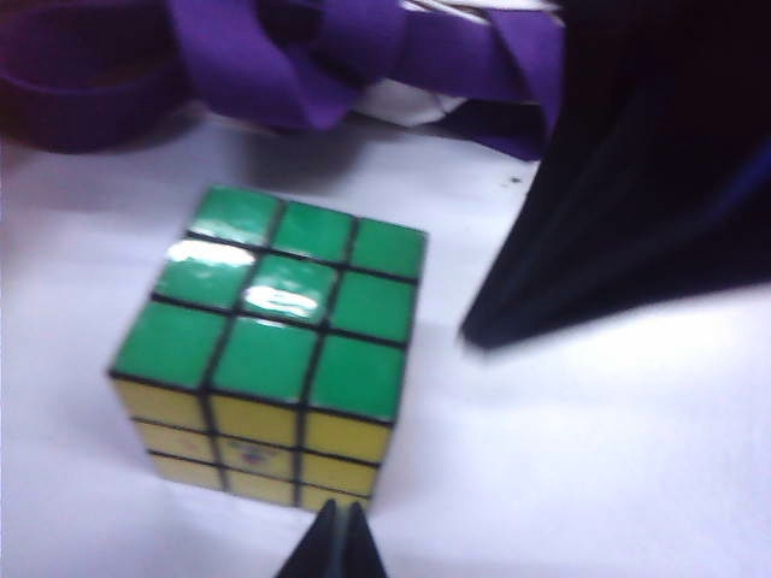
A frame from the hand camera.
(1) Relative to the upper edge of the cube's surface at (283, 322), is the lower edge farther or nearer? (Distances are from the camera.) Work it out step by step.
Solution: Normal (right, down, forward): (0.11, -0.62, -0.78)
Result: nearer
